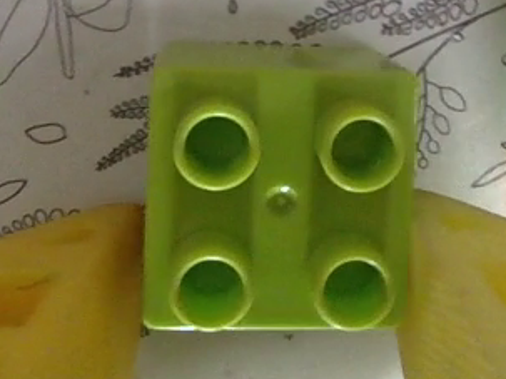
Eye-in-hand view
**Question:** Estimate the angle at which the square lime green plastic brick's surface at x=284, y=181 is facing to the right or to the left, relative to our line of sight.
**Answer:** Right by 6 degrees

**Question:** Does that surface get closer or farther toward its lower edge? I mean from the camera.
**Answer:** Farther

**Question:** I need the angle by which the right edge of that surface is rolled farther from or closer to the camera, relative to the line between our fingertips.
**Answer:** Farther by 3 degrees

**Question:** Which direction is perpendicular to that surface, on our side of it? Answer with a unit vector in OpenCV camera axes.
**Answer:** (0.05, 0.35, -0.94)

